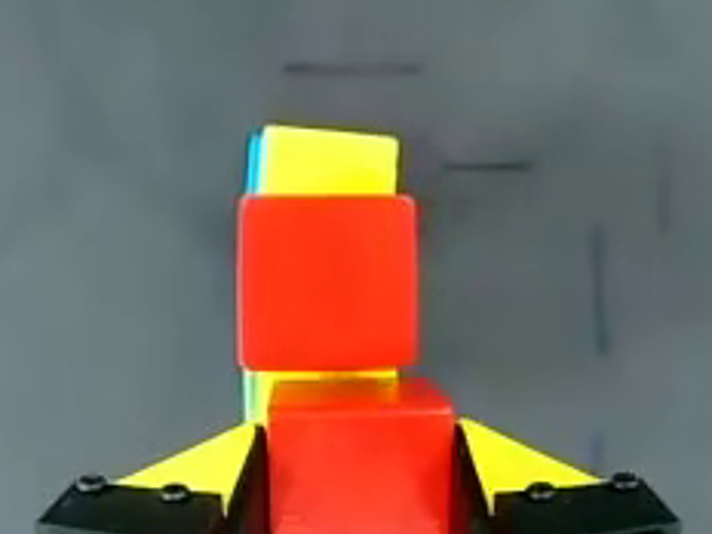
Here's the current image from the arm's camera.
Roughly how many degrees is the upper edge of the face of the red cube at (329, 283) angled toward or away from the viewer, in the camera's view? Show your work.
Normal (right, down, forward): [0.11, 0.00, -0.99]
Result: Toward the viewer by 1 degree
